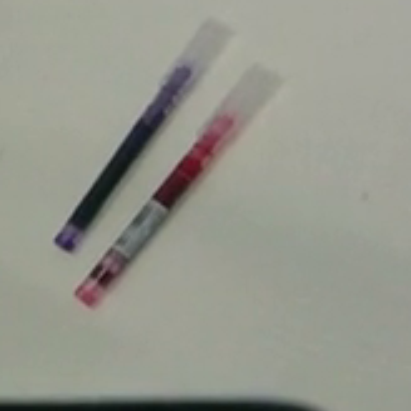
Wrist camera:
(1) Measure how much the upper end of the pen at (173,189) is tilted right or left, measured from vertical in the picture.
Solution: right by 39°
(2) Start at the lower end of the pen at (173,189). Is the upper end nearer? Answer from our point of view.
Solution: no
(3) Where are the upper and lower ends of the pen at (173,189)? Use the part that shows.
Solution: (269,70) and (82,302)
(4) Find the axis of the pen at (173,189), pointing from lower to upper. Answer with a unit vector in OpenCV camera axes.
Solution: [0.58, -0.79, 0.22]
